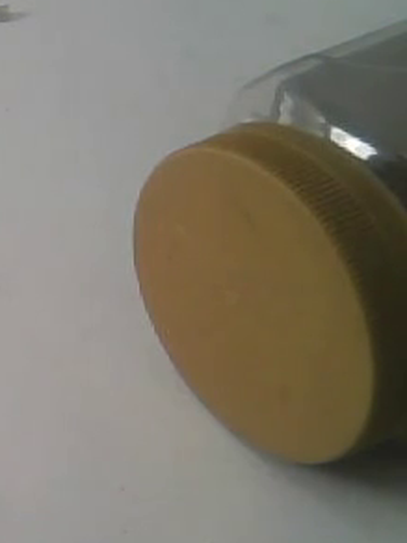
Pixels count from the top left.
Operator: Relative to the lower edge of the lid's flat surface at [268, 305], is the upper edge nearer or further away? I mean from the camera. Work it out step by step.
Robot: Normal (right, down, forward): x=-0.76, y=0.28, z=-0.59
Result: Nearer
